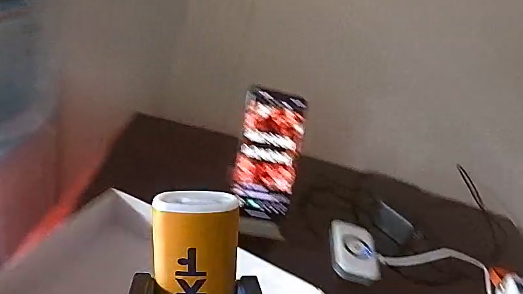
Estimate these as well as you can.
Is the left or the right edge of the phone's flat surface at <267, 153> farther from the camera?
right
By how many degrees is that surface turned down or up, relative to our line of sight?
1° down
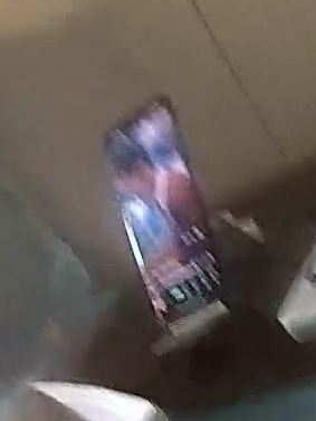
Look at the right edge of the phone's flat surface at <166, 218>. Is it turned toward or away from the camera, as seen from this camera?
toward
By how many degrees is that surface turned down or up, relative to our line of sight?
6° down
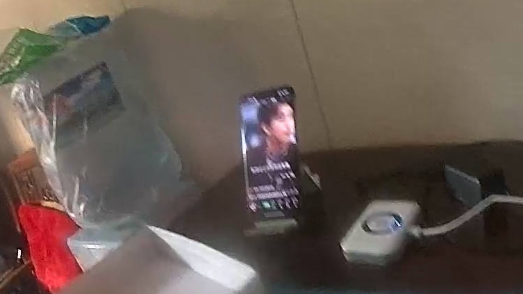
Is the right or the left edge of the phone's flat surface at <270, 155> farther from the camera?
left
